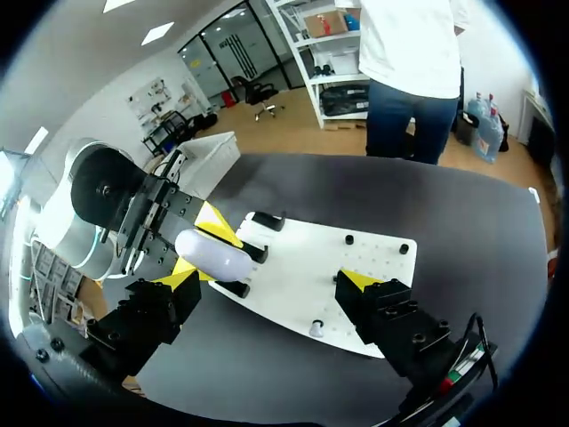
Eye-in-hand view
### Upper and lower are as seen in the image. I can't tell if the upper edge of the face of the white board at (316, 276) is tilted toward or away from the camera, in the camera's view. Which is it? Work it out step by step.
Normal (right, down, forward): [-0.34, -0.59, -0.73]
Result: Away

